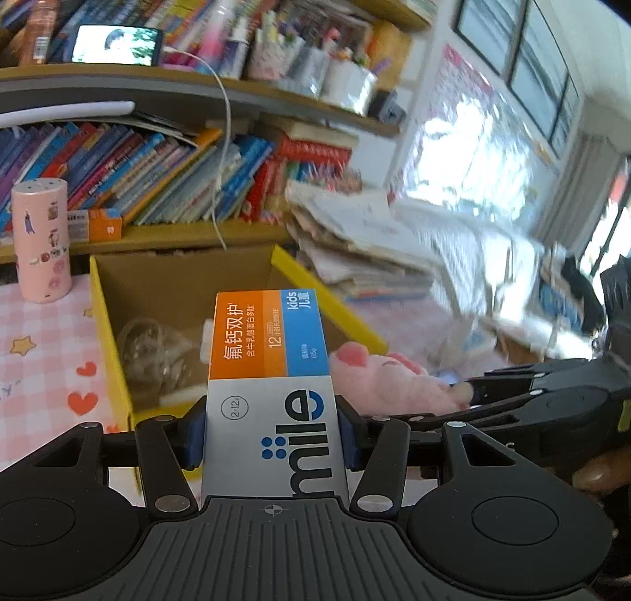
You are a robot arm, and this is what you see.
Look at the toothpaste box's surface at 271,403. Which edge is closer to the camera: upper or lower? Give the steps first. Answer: Normal (right, down, forward): [0.09, -0.74, -0.67]
Result: Lower.
